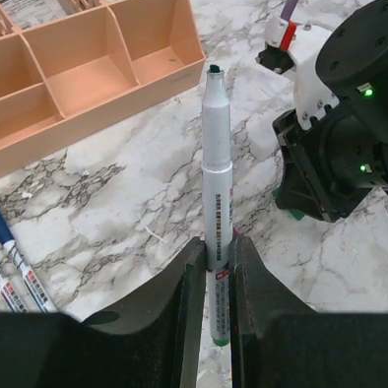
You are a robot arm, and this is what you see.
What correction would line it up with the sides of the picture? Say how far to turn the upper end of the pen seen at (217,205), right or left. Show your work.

Ends: upper (216,65); lower (219,346)
Result: turn it right by 1 degree

